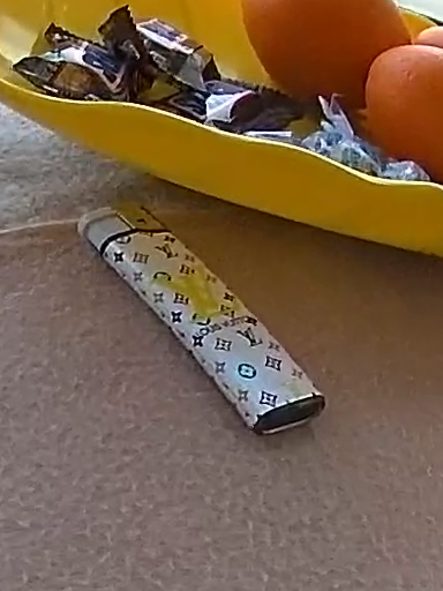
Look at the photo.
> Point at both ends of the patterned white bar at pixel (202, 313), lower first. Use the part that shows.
(295, 432) and (96, 205)
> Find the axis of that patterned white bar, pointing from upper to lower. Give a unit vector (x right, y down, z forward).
(0.55, 0.62, -0.56)
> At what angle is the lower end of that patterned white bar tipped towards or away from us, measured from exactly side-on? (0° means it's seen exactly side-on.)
36° towards us
